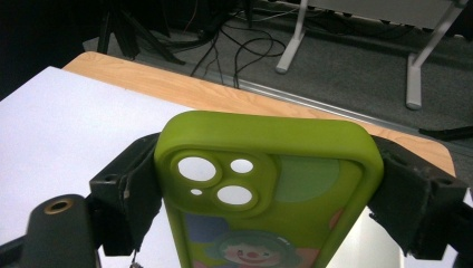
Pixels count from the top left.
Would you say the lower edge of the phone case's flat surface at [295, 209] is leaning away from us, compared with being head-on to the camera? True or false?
true
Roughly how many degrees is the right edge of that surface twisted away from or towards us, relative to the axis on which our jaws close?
towards by 3°
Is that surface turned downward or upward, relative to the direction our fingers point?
down
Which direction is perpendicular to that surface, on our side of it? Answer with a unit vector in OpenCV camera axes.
(-0.04, 0.59, -0.81)
